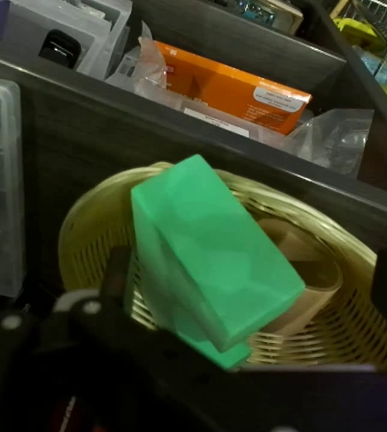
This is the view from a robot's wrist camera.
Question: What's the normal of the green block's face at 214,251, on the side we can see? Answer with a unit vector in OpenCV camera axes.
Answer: (0.02, -0.49, -0.87)

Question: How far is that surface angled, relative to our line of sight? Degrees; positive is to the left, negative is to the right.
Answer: -4

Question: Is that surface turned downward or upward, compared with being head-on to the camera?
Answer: up

